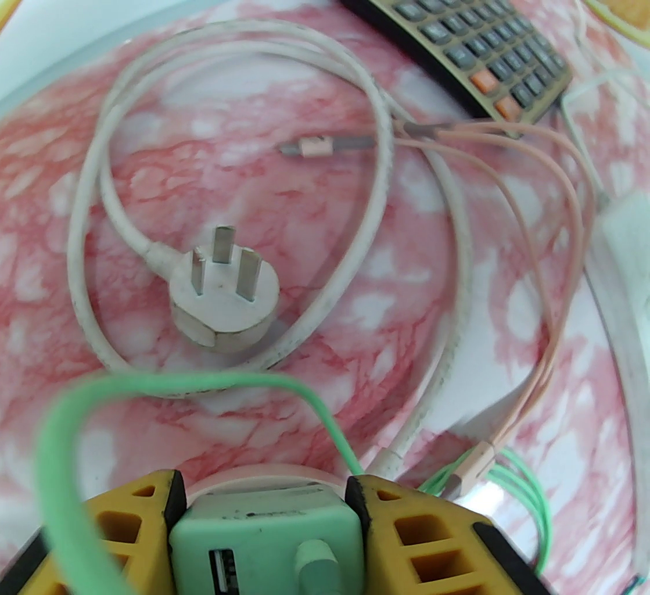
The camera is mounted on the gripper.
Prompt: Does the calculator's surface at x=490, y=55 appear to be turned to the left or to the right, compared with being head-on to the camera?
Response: Right.

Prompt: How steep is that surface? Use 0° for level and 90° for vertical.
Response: 6°.

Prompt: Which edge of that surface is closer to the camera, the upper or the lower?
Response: Lower.

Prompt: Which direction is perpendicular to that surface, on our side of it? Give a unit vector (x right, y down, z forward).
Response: (0.25, -0.09, -0.97)

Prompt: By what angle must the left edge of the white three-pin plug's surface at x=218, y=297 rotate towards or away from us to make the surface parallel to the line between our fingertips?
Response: Turn it 6° away from us.

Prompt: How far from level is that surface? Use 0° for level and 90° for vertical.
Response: 20°.

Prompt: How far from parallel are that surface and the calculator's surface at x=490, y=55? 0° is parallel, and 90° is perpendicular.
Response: 25°.

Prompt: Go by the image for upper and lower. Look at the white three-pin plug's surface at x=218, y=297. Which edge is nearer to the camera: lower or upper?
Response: Lower.

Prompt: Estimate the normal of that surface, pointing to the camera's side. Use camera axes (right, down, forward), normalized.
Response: (0.28, -0.49, -0.83)

